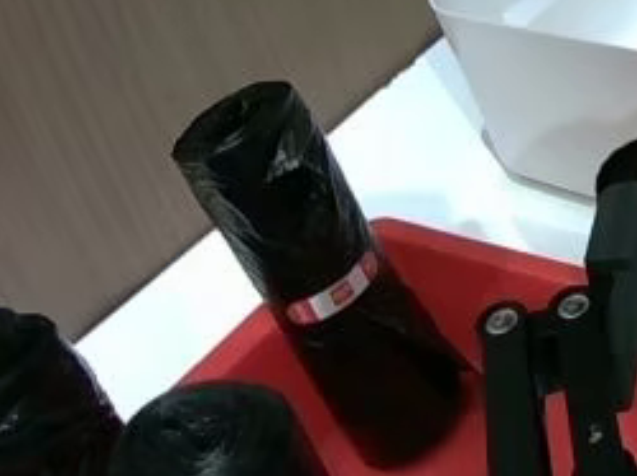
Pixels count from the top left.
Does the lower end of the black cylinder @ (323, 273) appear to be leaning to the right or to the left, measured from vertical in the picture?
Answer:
Right
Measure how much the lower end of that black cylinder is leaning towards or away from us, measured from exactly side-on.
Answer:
33 degrees away
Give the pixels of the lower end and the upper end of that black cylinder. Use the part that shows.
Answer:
(429, 449) and (221, 100)
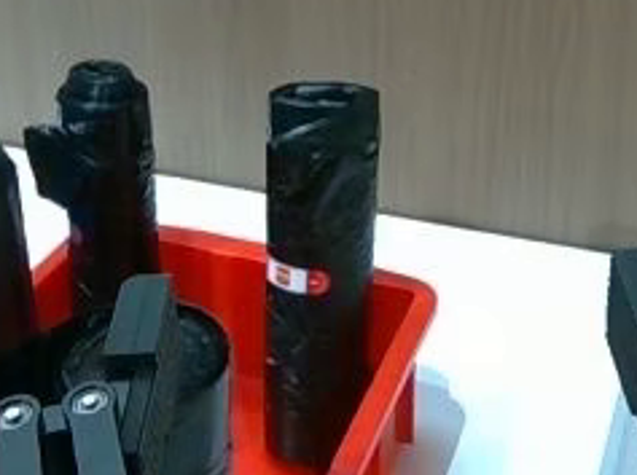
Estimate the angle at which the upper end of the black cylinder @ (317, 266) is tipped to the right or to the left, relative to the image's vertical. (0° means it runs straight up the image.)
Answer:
2 degrees right
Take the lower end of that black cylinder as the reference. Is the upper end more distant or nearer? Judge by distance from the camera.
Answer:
Nearer
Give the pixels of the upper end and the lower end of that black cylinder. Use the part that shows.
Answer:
(324, 82) and (310, 467)
